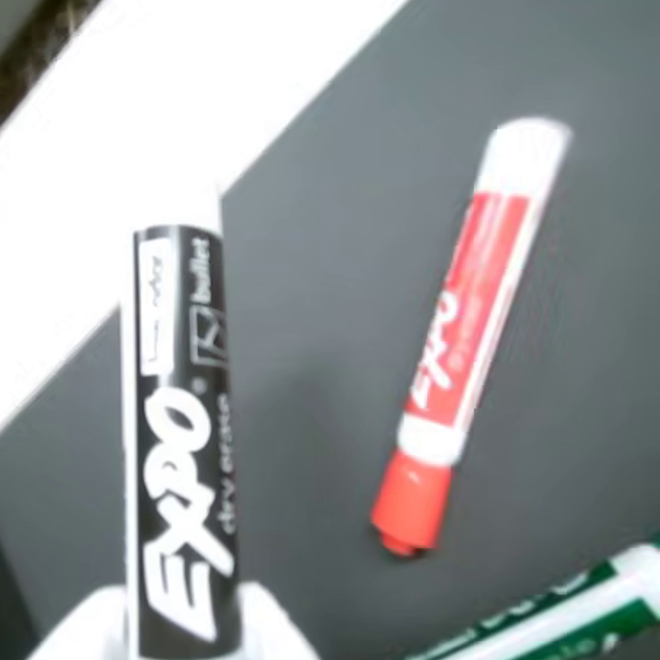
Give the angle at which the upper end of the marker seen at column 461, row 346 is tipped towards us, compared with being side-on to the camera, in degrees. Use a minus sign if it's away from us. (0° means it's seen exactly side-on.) -4
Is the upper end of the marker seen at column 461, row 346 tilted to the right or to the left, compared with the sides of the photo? To the right.
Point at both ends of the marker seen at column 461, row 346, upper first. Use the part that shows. column 530, row 117 and column 396, row 553
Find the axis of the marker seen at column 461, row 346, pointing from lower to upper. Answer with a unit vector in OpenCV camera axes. (0.27, -0.96, 0.03)
